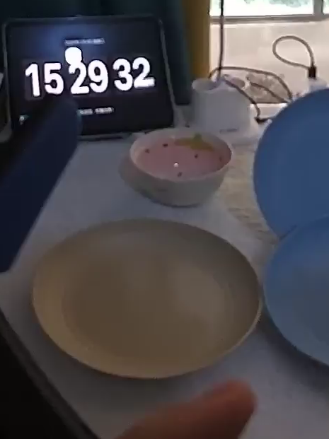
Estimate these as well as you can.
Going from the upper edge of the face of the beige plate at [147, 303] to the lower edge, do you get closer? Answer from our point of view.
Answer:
Yes.
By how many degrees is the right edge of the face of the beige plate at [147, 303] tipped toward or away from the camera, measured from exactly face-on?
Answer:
Toward the camera by 5 deg.
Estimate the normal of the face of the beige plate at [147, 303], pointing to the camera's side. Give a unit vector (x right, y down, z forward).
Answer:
[-0.04, -0.77, -0.63]
